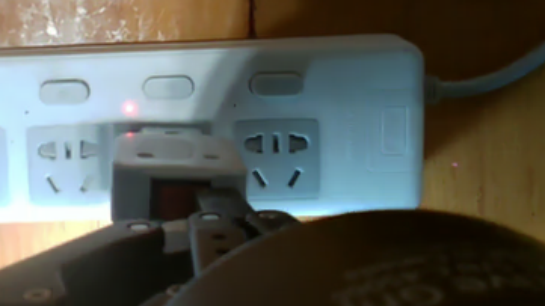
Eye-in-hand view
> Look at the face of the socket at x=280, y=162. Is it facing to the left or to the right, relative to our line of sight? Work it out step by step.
Normal (right, down, forward): (0.20, 0.25, -0.95)
Result: Right
